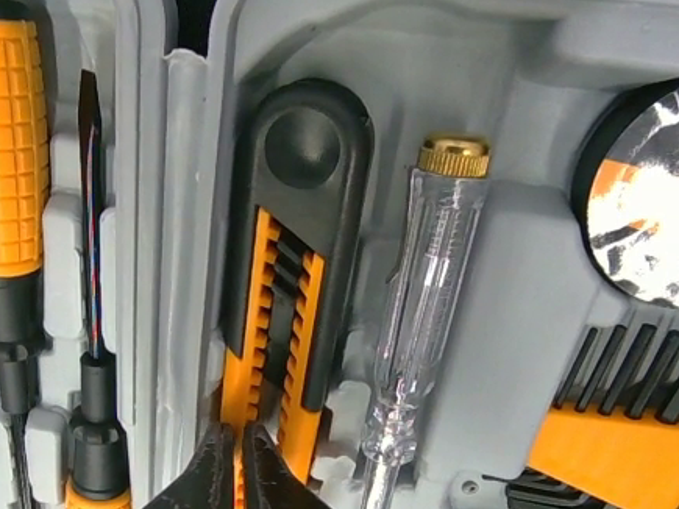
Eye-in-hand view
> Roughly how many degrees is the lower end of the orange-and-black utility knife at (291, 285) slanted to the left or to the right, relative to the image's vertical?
7 degrees left
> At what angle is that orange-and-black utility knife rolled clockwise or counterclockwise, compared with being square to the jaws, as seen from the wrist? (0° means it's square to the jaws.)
5 degrees CW
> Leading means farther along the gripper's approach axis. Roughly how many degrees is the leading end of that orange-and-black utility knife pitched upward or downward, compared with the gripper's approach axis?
71 degrees up
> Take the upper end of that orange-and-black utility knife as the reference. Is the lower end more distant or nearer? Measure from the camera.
More distant
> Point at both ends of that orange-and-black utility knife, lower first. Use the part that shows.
(267, 476) and (316, 79)
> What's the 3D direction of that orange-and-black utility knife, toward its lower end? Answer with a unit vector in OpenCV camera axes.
x=-0.14, y=0.93, z=0.34
